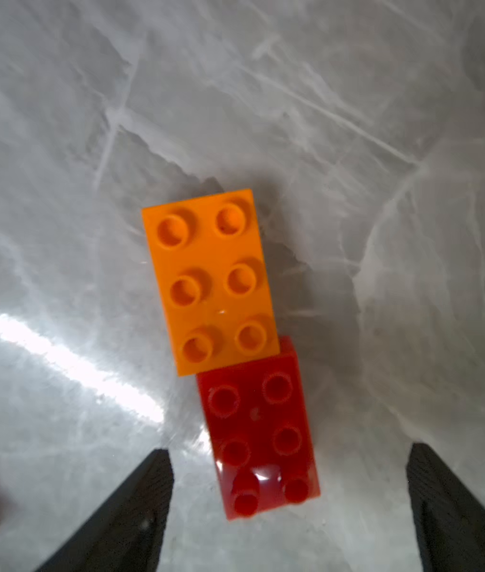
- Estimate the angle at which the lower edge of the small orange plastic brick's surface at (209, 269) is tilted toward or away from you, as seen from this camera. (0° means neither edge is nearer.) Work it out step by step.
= Normal (right, down, forward): [0.01, 0.14, -0.99]
Result: Away from me by 5°
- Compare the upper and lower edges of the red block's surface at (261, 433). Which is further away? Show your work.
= Normal (right, down, forward): [-0.02, 0.08, -1.00]
Result: The lower edge
